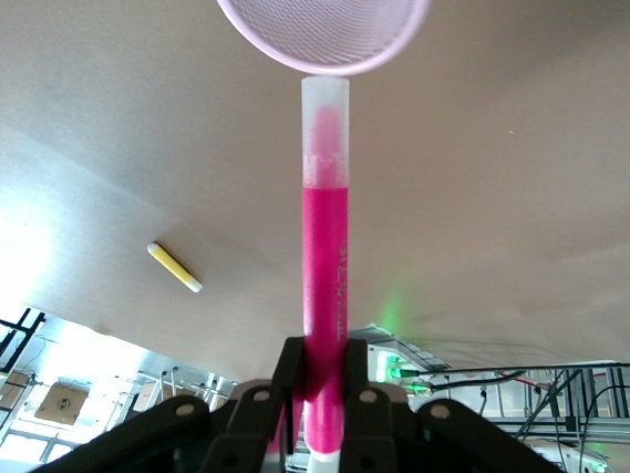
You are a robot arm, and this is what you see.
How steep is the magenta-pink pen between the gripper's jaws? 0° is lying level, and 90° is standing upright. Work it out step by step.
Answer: Ends: upper (328, 76); lower (324, 461)
Axis, lower to upper (right, down, forward): (0.00, -0.99, -0.15)
Up: (-0.23, 0.83, -0.50)
Result: 48°
